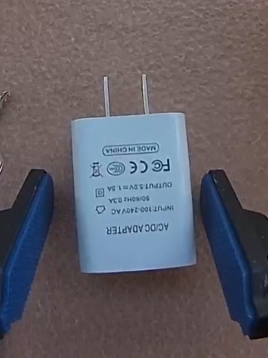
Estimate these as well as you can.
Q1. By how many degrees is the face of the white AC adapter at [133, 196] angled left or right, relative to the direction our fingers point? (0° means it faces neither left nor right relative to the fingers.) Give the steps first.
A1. Normal (right, down, forward): (0.05, -0.06, -1.00)
Fingers: (-0.02, -0.49, 0.87)
Result: 2 degrees right

